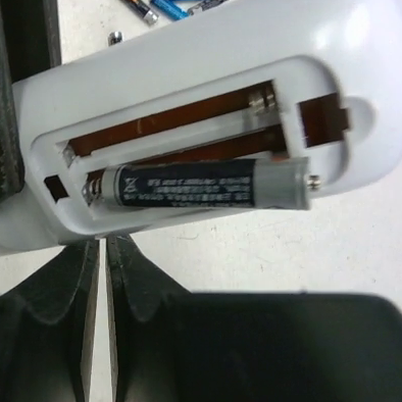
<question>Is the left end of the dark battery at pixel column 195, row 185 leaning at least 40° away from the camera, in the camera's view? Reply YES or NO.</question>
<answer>NO</answer>
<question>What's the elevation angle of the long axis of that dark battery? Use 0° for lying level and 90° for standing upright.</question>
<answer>47°.</answer>
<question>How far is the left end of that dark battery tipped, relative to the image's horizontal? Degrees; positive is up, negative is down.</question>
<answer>-2</answer>
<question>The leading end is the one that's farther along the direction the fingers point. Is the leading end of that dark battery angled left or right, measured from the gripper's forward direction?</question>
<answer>Left.</answer>
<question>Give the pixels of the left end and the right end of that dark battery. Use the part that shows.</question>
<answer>column 85, row 190 and column 318, row 181</answer>
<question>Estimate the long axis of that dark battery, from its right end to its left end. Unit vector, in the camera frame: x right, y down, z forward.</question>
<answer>(-0.95, 0.02, 0.32)</answer>
